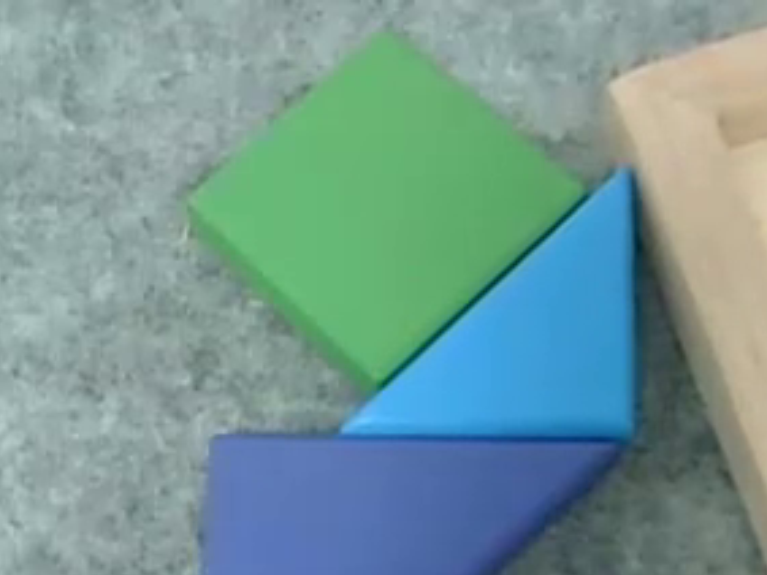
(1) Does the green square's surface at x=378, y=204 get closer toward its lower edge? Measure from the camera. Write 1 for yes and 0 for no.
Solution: 1
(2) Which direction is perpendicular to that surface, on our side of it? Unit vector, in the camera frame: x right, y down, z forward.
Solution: x=-0.04, y=-0.48, z=-0.87
